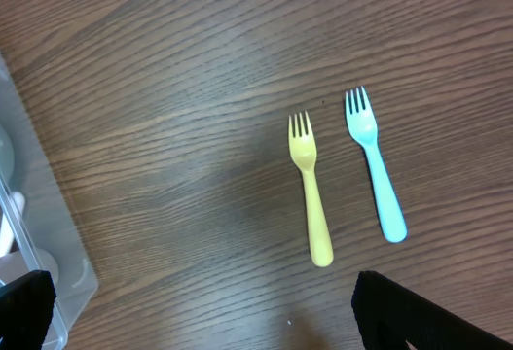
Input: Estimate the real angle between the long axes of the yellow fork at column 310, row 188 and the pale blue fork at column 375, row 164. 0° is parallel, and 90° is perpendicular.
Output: 8 degrees.
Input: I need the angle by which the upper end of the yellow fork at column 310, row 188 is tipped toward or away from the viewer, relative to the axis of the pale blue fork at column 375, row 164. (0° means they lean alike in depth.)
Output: Away from the viewer by 2 degrees.
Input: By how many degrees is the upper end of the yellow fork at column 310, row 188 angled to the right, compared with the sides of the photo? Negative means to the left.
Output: -10
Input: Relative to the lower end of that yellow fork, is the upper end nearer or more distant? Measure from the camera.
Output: Nearer.
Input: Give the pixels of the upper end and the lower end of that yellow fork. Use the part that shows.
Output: column 296, row 113 and column 324, row 266
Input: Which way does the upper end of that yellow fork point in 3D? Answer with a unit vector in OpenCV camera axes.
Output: [-0.19, -0.97, -0.14]
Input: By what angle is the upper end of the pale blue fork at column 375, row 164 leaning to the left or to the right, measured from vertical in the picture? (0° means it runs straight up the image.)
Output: To the left by 18 degrees.
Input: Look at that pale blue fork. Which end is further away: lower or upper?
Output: The lower end.
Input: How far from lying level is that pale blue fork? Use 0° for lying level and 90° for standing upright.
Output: 1 degree.
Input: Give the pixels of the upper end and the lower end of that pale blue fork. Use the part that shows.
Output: column 351, row 90 and column 400, row 242
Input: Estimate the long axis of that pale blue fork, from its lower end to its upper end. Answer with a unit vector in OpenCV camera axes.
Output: [-0.33, -0.93, -0.15]
